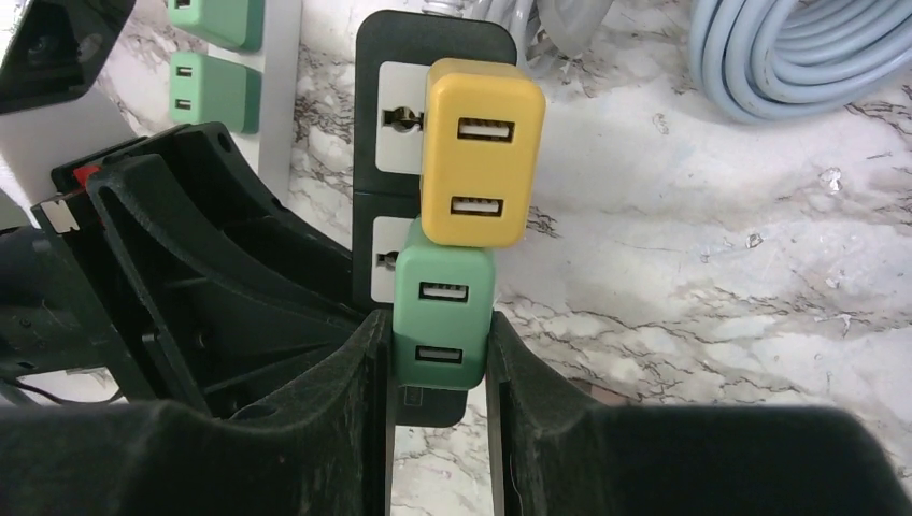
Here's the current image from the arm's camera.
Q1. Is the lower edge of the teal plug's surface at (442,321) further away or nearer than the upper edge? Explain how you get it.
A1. Normal (right, down, forward): [-0.09, 0.25, -0.96]
Result: further away

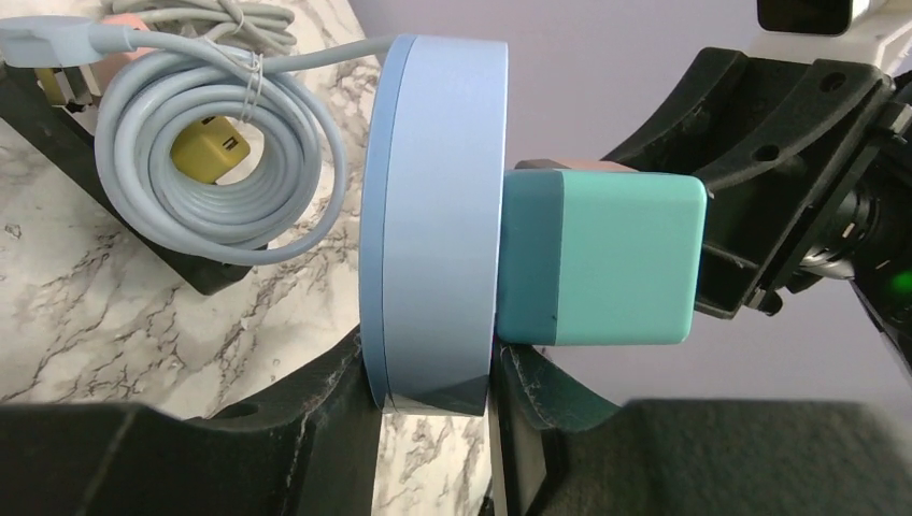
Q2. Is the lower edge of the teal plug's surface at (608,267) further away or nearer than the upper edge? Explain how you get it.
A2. Normal (right, down, forward): [0.01, 0.18, -0.98]
Result: further away

